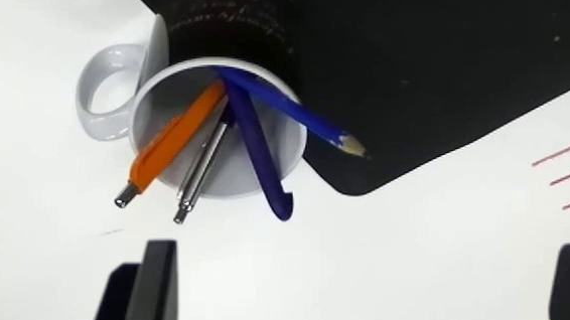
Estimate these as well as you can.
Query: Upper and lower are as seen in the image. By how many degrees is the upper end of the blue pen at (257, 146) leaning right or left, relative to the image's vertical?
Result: left by 21 deg
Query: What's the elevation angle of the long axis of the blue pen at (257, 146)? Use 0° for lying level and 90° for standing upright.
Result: 48 deg
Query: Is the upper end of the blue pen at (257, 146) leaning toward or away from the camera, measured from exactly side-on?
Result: away
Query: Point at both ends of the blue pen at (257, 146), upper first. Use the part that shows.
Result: (228, 71) and (285, 220)
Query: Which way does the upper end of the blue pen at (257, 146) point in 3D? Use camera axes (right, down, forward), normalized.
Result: x=-0.36, y=-0.91, z=0.19
